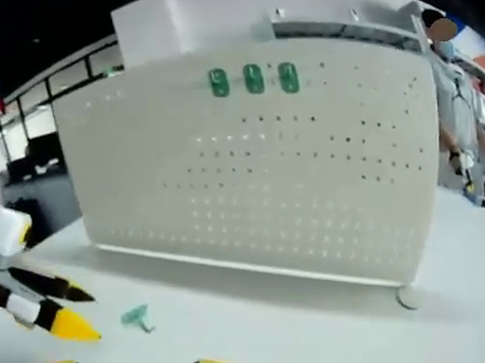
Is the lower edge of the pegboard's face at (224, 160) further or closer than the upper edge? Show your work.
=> Normal (right, down, forward): [-0.20, 0.28, -0.94]
Result: Further.
